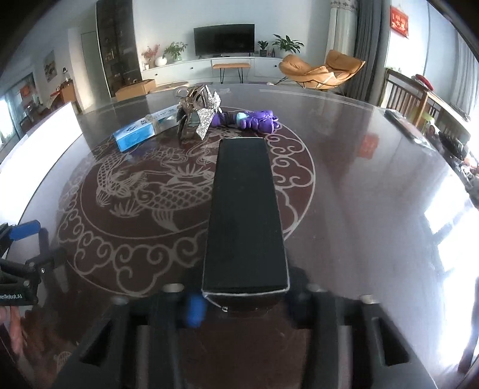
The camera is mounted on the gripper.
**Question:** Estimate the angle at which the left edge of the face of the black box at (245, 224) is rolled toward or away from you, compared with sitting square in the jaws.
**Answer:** Away from me by 1°.

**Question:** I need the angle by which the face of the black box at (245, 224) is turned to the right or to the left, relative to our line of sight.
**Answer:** 0°.

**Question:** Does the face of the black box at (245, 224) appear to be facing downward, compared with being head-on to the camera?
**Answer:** No.

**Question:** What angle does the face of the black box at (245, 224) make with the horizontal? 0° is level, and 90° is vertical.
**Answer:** 2°.

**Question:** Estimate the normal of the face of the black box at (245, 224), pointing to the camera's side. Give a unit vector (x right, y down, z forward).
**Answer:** [-0.03, -0.65, -0.76]

